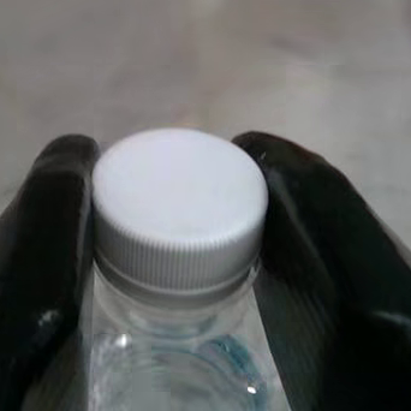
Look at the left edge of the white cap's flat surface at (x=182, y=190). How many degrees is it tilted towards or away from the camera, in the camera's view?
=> 7° towards
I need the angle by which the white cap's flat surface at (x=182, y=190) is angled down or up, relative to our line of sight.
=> 45° up
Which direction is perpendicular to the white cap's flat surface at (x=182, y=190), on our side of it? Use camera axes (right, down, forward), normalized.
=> [0.12, -0.69, -0.72]
